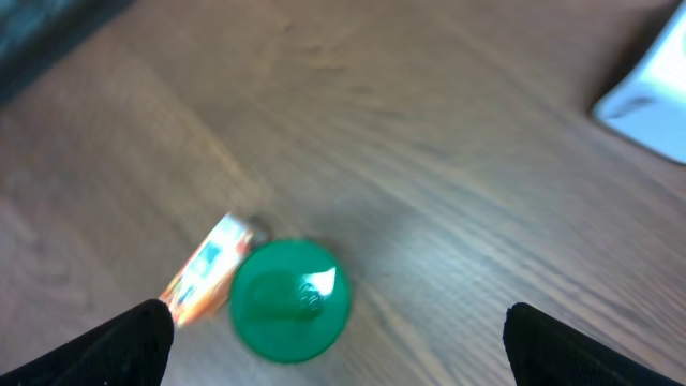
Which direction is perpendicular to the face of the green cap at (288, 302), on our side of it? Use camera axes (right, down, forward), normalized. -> x=-0.04, y=-0.22, z=-0.98
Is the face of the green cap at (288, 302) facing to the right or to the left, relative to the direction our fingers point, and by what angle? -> 3° to the left
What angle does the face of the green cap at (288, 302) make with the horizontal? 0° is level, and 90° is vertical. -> 1°
